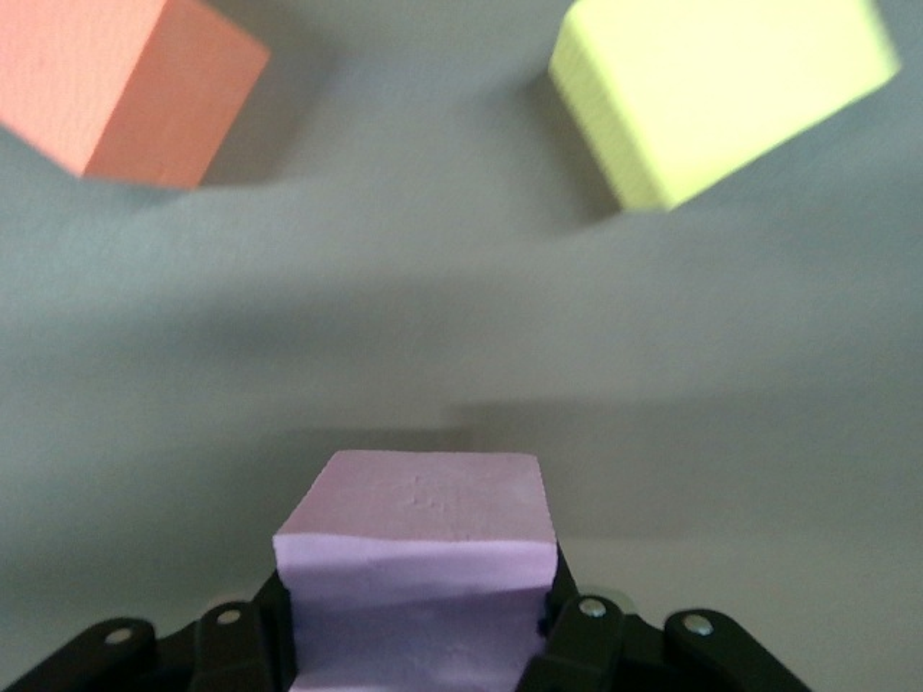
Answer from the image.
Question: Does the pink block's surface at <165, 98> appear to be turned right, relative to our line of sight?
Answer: yes

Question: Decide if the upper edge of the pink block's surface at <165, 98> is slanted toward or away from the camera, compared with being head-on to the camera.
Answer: toward

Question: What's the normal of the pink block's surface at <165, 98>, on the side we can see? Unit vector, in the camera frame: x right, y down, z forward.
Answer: [0.83, 0.56, 0.09]

